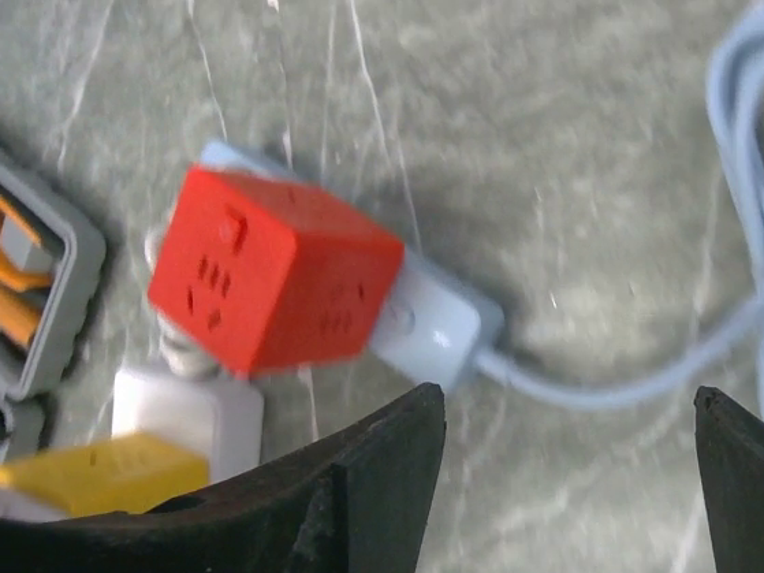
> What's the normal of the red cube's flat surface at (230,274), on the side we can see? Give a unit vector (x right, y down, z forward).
(-0.59, 0.05, -0.81)
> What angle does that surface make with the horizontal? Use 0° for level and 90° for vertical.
2°
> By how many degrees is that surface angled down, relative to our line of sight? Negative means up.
4
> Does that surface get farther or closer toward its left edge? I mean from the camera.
farther
